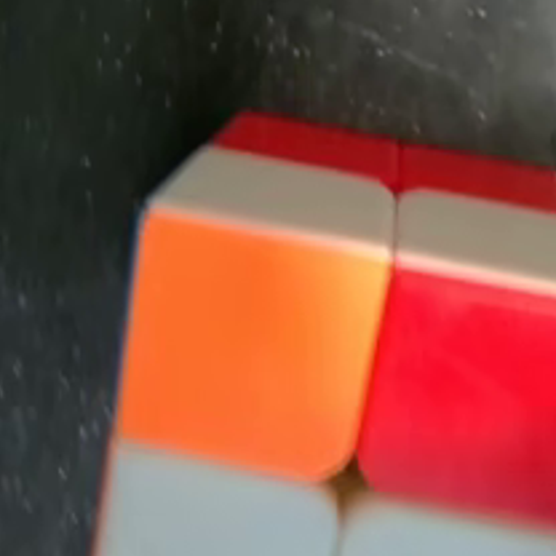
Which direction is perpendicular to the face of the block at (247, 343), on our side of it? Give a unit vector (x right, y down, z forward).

(-0.15, 0.34, -0.93)

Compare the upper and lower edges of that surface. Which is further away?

Lower

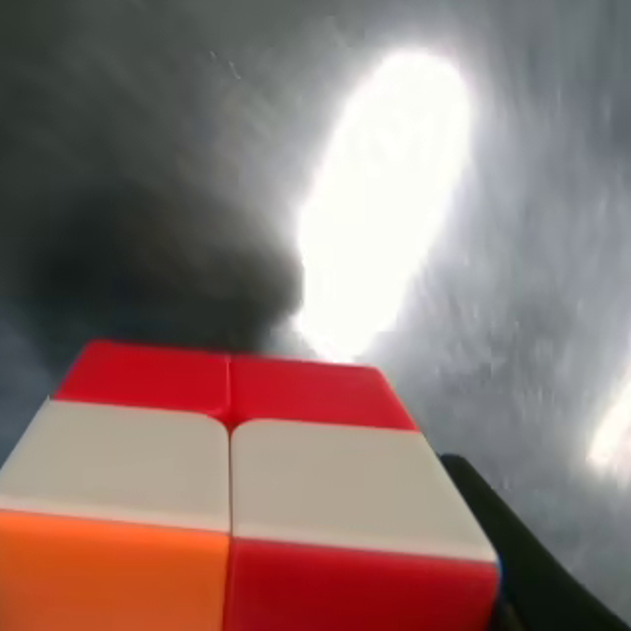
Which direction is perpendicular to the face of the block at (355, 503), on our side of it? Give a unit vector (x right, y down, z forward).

(0.14, -0.93, -0.35)

